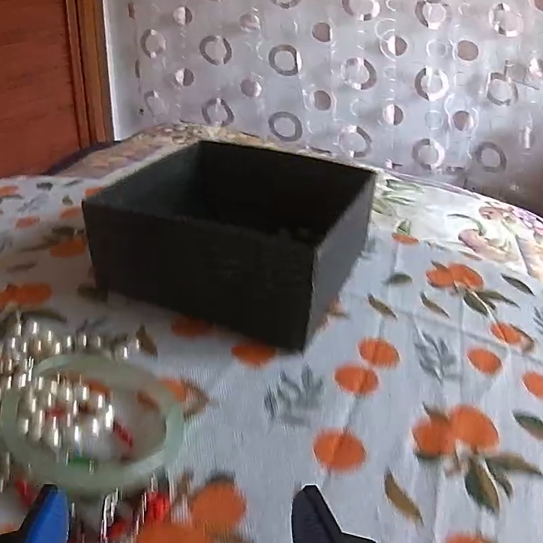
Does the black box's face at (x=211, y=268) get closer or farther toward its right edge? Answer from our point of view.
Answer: Closer.
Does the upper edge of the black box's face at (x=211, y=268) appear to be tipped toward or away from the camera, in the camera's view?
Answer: Toward.
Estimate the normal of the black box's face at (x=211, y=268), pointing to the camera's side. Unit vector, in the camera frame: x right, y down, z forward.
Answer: x=-0.39, y=0.47, z=-0.79
